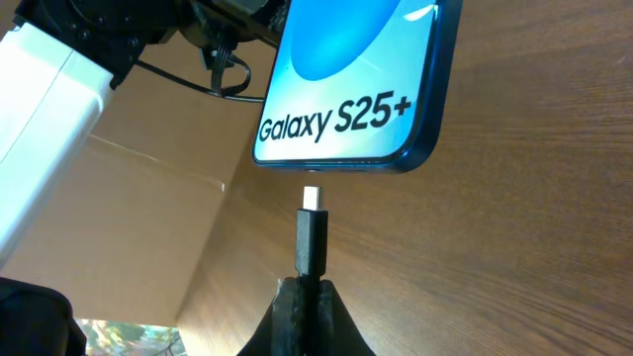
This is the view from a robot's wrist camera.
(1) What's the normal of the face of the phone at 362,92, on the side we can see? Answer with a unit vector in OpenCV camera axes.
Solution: (-0.73, -0.23, -0.64)
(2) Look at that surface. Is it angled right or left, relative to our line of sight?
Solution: Left
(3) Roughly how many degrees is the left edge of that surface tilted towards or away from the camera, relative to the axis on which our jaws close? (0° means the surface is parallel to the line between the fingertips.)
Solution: Away by 48°
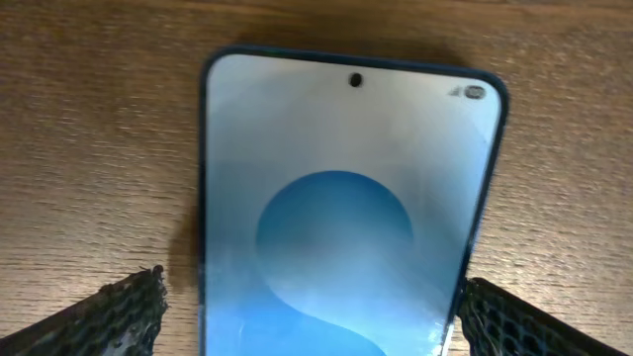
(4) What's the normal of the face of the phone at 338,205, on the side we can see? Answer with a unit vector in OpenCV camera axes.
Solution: (-0.02, 0.26, -0.96)
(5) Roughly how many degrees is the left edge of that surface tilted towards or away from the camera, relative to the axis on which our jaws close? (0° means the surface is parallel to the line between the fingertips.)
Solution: Away by 1°
